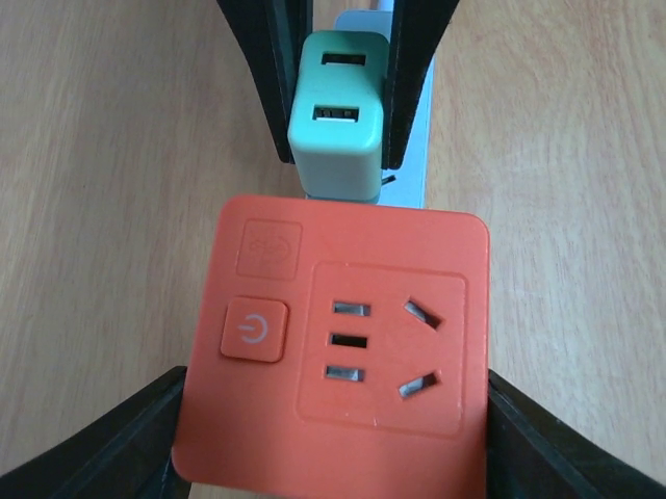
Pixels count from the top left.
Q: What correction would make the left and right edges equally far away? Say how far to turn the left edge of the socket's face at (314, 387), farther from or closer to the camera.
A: Turn it 6 deg closer to the camera
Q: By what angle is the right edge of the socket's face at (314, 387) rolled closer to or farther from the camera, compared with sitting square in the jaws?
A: 3 deg closer
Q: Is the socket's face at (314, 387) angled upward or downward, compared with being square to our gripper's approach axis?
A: Up
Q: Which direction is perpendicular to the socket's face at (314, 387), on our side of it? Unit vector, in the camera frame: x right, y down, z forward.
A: x=-0.06, y=-0.24, z=-0.97
